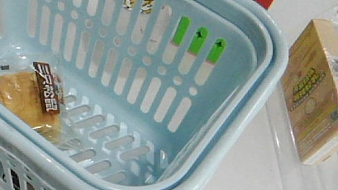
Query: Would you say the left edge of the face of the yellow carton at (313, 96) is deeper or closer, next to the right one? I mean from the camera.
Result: Deeper.
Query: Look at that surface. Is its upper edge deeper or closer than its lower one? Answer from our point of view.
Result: Deeper.
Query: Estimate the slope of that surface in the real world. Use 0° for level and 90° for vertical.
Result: 90°.
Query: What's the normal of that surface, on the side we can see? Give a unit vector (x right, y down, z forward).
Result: x=-0.95, y=-0.13, z=-0.27
